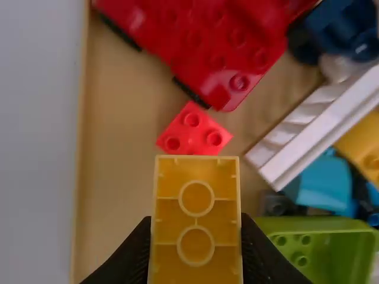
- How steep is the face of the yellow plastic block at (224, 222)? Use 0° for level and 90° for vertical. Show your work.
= Normal (right, down, forward): (-0.04, -0.26, -0.97)
Up: (0.04, 0.20, -0.98)
Result: 27 degrees
